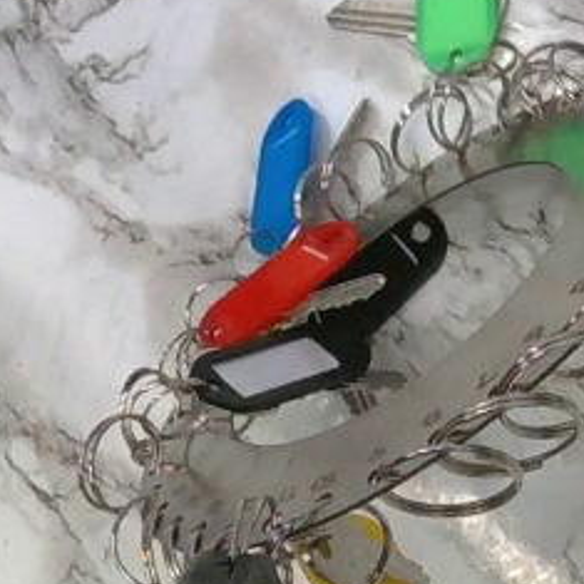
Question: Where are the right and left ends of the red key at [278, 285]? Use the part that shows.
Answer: [353, 224] and [205, 344]

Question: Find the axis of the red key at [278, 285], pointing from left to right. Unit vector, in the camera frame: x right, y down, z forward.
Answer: (0.77, -0.62, 0.17)

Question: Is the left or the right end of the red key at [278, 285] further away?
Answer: The right end.

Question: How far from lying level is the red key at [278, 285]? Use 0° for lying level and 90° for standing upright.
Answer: 28 degrees.

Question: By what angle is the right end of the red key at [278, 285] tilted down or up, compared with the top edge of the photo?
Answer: 39 degrees up.

